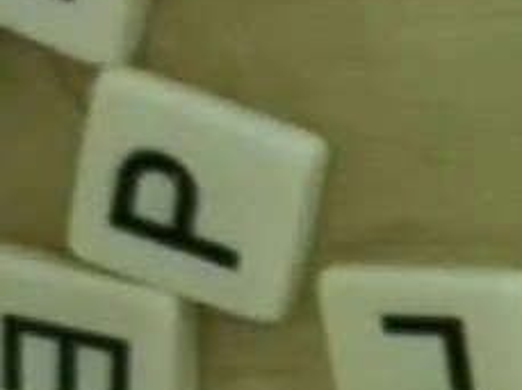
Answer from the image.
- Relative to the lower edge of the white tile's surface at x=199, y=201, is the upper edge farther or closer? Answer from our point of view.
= closer
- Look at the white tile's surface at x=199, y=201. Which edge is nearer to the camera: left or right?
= right
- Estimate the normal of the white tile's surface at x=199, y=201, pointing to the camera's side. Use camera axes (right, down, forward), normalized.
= (-0.51, 0.22, -0.83)
